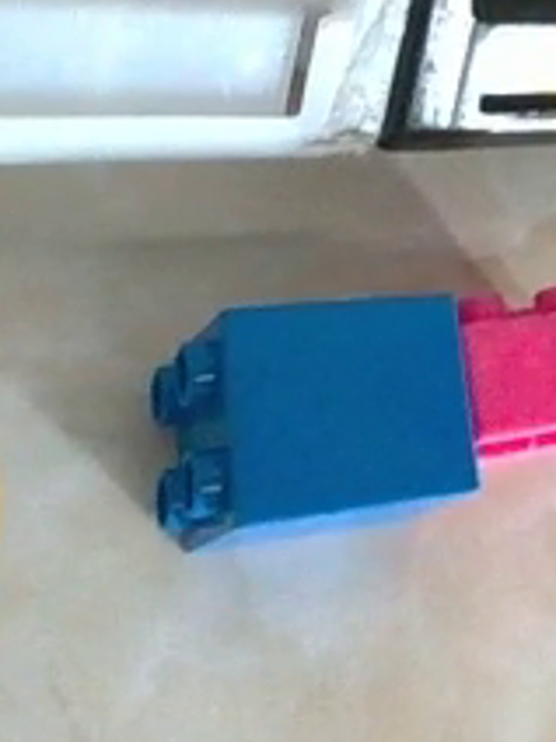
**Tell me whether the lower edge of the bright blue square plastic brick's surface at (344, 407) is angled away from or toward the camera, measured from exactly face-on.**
toward

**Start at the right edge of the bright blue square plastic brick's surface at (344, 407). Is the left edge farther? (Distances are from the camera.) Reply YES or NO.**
NO

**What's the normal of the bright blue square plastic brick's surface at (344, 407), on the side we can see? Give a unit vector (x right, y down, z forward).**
x=0.27, y=-0.22, z=-0.94

